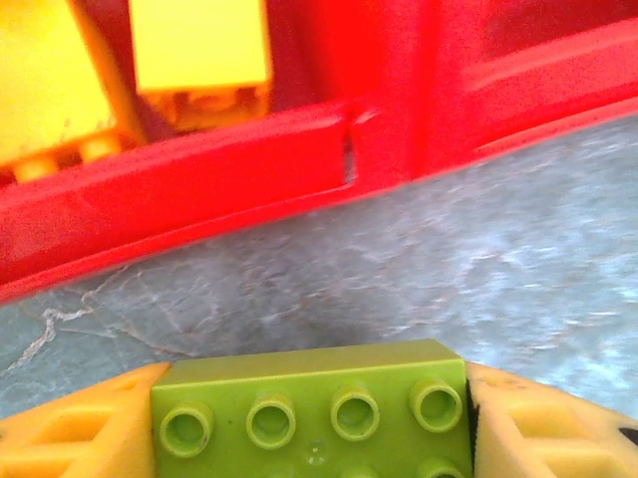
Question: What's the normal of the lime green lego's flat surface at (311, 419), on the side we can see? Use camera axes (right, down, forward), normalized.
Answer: x=0.02, y=-0.09, z=-1.00

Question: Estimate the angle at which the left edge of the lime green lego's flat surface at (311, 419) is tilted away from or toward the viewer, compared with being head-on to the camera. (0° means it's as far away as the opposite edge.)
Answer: 0°.

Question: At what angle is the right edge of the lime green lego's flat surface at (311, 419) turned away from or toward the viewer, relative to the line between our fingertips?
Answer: 2° away from the viewer.

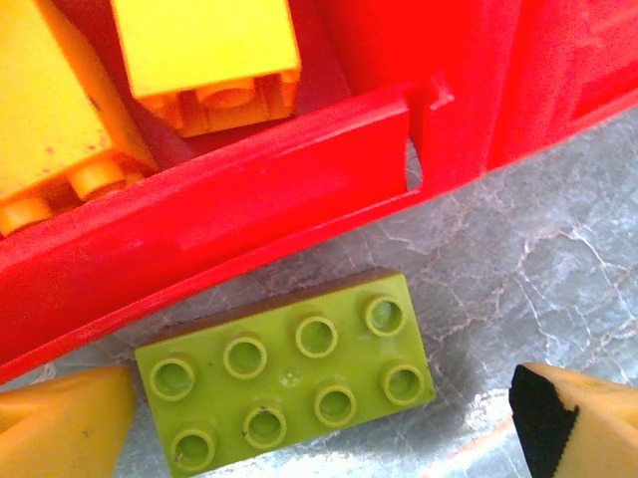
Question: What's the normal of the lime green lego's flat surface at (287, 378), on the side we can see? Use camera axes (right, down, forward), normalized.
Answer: x=0.11, y=0.01, z=-0.99

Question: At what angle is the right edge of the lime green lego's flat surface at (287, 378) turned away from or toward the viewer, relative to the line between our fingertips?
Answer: 7° away from the viewer.

